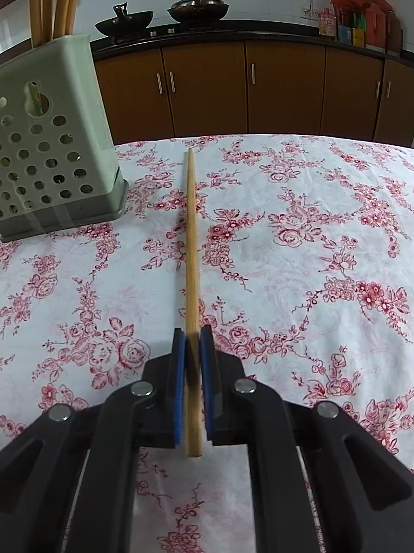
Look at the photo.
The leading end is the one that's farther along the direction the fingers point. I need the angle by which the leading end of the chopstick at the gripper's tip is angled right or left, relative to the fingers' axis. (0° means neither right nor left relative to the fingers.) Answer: 1° left
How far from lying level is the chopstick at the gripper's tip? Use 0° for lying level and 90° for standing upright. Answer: 0°
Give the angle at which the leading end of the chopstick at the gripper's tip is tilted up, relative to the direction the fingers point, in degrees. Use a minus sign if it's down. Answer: 36
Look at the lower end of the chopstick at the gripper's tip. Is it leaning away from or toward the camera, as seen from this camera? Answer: toward the camera
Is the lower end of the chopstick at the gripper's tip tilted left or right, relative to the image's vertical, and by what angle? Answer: 1° right
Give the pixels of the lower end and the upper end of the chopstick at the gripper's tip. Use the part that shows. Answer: 194,456 and 190,147
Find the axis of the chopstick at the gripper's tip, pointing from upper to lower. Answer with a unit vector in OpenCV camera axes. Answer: x=0.05, y=0.79, z=-0.61
